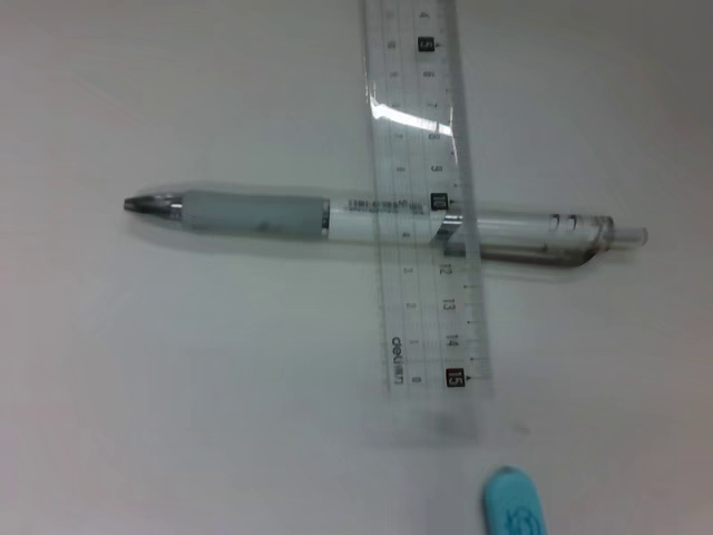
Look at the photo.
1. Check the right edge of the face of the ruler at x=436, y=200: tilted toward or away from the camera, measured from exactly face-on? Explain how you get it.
Normal (right, down, forward): (0.10, -0.27, -0.96)
Result: Away
